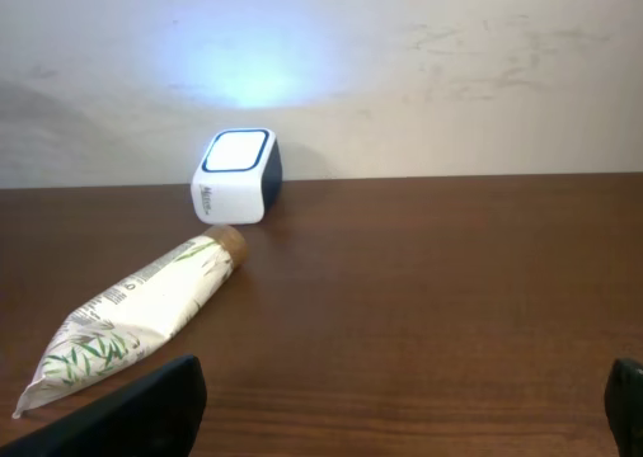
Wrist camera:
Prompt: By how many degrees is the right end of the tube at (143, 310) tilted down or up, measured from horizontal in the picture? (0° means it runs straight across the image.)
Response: 37° up.

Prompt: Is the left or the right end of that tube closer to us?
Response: The left end.

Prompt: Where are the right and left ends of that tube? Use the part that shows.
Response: (240, 235) and (8, 413)

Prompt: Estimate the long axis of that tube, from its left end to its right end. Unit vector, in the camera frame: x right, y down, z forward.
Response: (0.50, -0.49, 0.71)

